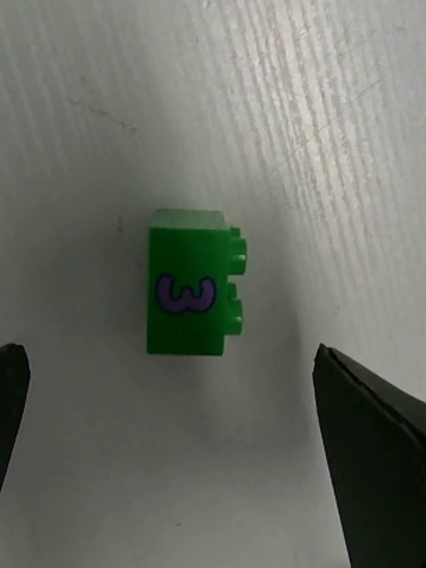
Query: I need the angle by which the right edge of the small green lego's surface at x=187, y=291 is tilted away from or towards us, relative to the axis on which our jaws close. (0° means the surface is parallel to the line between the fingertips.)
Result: 2° away from us
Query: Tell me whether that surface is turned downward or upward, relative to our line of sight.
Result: Downward
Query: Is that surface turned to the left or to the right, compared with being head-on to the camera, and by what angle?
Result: 1° to the right
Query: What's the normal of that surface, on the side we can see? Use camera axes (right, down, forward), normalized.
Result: x=0.07, y=0.27, z=-0.96
